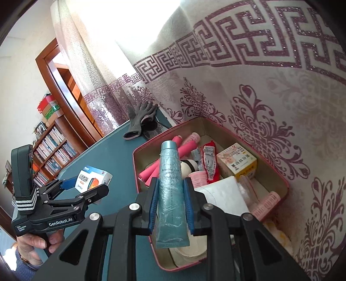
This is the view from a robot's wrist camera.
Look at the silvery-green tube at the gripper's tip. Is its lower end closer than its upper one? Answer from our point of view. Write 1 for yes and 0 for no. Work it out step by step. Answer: Ends: lower (172, 248); upper (170, 140)
Axis, upper to lower (right, down, forward): (0.03, 0.64, -0.77)
Result: 1
